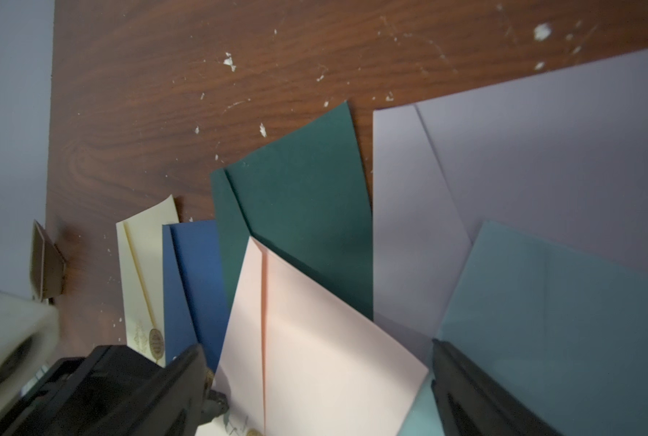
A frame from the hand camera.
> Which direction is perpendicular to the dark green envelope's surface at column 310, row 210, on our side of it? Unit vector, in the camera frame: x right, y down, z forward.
[-0.47, -0.06, -0.88]
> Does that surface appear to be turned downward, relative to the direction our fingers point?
No.
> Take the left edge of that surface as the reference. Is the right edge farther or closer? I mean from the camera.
Closer.
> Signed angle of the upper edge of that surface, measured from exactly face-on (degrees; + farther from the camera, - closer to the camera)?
6
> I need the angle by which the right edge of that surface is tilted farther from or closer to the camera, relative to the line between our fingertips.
Closer to the camera by 31°.
